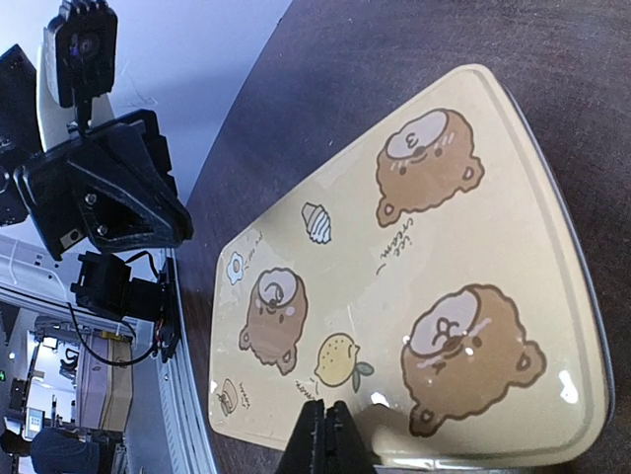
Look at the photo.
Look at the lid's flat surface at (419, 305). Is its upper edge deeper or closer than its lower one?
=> Deeper.
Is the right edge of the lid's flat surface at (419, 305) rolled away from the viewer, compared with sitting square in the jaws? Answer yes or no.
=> No.
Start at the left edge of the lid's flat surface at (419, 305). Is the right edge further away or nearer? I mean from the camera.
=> Nearer.
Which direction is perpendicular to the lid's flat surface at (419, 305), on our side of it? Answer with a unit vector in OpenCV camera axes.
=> x=-0.78, y=-0.26, z=-0.56
